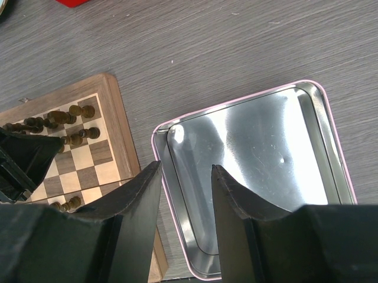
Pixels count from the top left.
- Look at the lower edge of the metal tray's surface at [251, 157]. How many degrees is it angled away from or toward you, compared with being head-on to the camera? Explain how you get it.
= Normal (right, down, forward): [-0.25, 0.08, -0.97]
Result: 8° away
